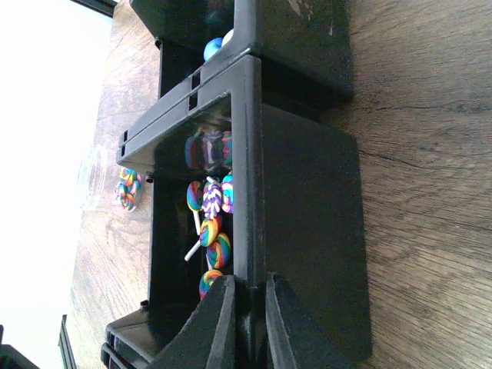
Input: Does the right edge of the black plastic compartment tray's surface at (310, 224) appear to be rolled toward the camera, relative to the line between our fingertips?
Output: no
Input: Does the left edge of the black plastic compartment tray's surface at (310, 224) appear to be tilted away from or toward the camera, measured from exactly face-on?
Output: toward
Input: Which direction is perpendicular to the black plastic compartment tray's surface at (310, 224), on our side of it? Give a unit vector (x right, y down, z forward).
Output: [0.68, -0.12, -0.72]
